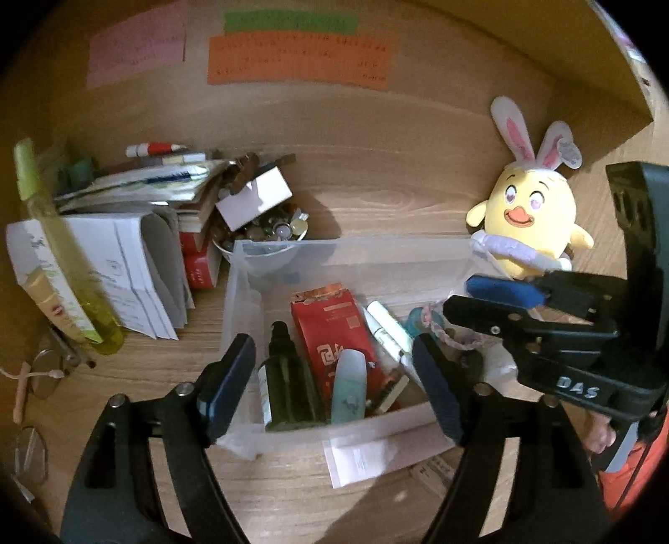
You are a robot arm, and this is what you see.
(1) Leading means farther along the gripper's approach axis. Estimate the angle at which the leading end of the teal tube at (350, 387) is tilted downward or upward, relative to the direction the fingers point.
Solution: upward by 20 deg
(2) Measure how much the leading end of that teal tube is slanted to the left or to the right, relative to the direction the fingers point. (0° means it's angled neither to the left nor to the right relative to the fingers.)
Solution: to the right by 7 deg
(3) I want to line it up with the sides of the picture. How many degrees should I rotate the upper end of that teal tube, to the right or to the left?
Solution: turn it to the left by 4 deg
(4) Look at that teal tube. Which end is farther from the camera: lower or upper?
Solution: the upper end
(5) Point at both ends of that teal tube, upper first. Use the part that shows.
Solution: (353, 348) and (347, 426)
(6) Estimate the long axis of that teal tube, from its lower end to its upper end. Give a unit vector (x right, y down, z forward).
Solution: x=0.10, y=-0.58, z=0.81
